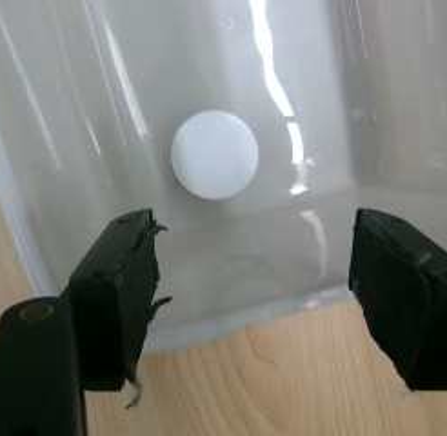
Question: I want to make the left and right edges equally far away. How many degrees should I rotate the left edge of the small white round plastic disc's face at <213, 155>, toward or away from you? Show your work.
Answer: Normal (right, down, forward): [0.03, 0.16, -0.99]
Result: 0°.

